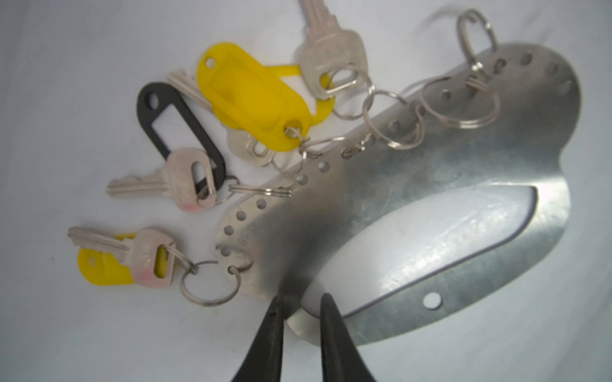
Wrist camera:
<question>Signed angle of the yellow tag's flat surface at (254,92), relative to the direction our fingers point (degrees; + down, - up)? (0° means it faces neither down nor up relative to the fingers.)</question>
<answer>-22</answer>
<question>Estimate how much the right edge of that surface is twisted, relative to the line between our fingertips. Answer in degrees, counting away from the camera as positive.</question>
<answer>-5</answer>
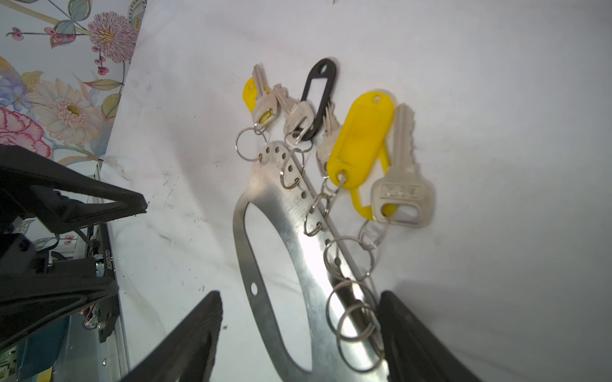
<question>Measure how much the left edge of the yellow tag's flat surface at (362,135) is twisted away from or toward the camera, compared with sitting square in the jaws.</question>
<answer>34 degrees away from the camera</answer>
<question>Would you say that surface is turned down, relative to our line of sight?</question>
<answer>no</answer>
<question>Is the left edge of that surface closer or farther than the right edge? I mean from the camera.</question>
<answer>farther</answer>
